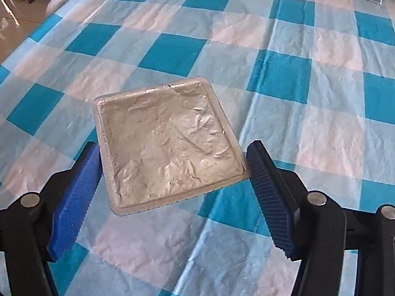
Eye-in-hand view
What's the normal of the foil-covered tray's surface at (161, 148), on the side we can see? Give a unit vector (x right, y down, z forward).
[0.11, -0.43, -0.89]
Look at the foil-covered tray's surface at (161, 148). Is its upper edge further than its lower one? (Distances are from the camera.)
Yes
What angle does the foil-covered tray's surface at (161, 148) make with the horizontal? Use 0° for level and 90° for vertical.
12 degrees
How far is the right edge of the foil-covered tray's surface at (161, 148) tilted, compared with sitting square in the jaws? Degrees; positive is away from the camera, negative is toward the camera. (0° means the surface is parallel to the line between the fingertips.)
3
